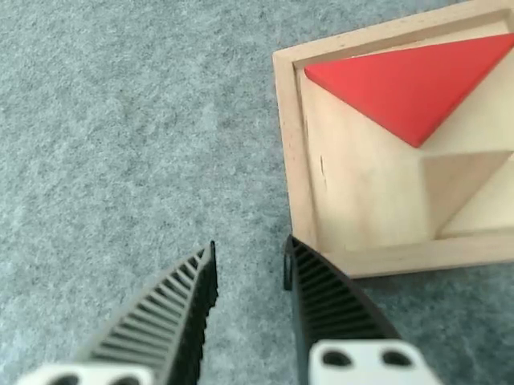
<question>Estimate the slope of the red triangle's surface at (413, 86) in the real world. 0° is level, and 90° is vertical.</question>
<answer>1°</answer>
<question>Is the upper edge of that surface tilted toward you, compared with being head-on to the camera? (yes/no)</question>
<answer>no</answer>
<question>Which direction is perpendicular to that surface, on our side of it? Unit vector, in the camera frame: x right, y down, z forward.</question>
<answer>[-0.29, -0.33, -0.90]</answer>
